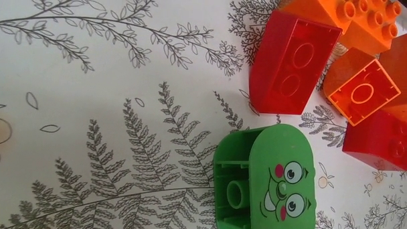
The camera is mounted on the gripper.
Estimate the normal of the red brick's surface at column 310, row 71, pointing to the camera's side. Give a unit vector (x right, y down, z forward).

(0.37, 0.44, -0.82)

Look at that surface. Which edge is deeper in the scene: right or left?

right

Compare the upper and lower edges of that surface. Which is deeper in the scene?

lower

